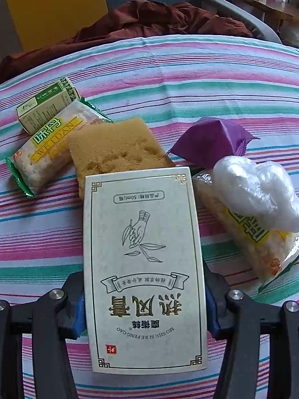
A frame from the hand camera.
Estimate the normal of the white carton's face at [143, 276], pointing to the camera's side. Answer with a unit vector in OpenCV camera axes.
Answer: (-0.05, -0.34, -0.94)
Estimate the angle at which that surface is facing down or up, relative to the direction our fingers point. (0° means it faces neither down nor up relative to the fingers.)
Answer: Up by 34 deg.
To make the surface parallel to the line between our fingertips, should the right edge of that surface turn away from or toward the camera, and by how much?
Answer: Turn it away from the camera by 4 deg.
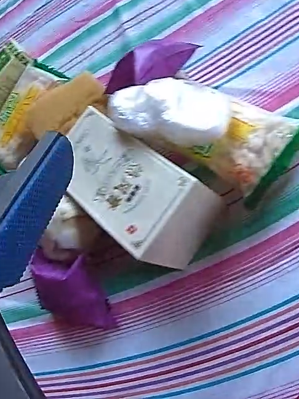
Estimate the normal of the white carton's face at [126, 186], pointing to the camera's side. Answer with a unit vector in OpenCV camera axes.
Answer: (-0.50, -0.23, -0.83)
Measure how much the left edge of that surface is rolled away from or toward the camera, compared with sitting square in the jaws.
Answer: Away by 23 deg.
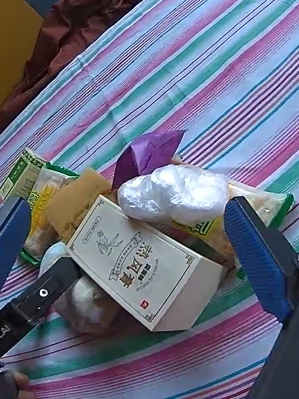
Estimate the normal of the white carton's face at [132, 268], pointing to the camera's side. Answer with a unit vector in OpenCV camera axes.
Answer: (-0.53, -0.32, -0.79)
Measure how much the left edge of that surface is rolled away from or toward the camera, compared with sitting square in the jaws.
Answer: Away by 36 deg.
